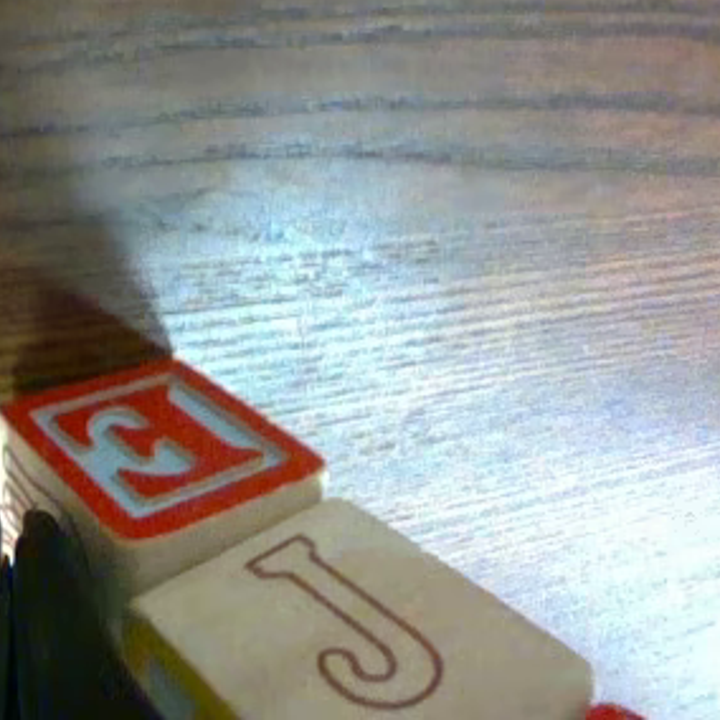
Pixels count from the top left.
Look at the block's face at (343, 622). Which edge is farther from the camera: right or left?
Right.

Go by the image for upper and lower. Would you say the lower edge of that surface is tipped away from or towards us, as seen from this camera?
Towards.

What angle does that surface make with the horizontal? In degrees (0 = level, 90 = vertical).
88°.

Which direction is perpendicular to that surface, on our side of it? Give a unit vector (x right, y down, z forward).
[0.15, -0.88, -0.45]

